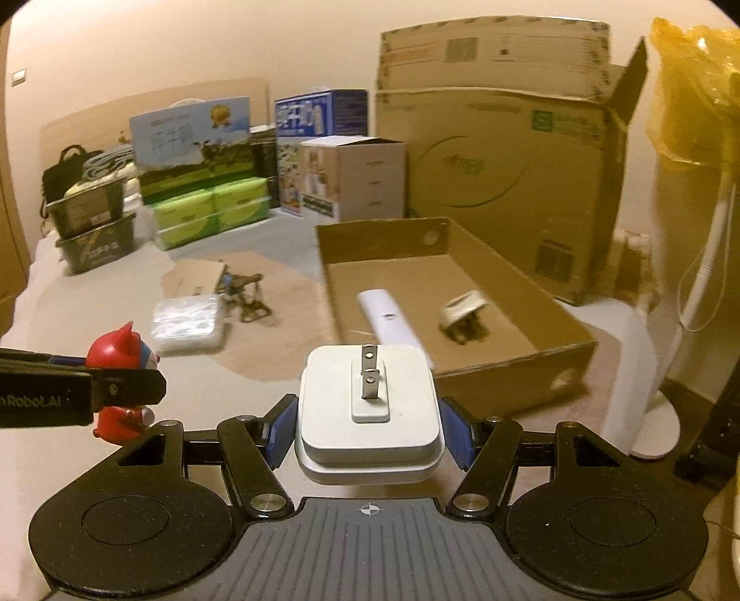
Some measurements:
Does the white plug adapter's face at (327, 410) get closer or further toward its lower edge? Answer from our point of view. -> closer
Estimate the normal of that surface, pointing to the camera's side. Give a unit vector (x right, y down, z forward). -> (0.00, -0.78, -0.63)
